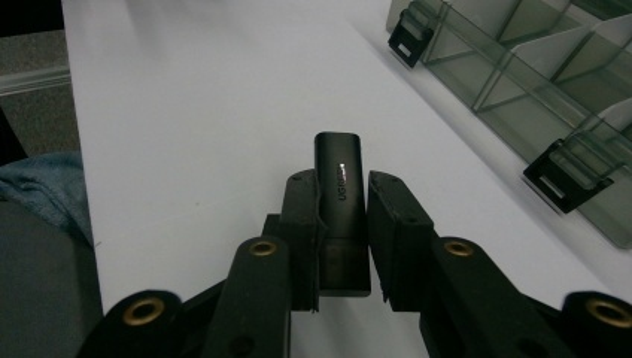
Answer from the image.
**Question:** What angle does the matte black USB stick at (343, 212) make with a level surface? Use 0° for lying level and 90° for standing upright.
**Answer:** 8°

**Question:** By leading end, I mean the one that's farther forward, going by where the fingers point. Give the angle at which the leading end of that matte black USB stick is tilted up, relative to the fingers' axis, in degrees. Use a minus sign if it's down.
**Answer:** 44

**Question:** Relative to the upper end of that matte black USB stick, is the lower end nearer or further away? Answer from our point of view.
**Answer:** Nearer

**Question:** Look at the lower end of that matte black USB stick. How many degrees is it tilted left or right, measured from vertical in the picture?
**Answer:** 5° right

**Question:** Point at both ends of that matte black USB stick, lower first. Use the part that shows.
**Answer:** (350, 296) and (336, 132)

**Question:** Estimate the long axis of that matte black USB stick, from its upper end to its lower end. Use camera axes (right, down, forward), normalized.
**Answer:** [0.04, 0.89, -0.46]

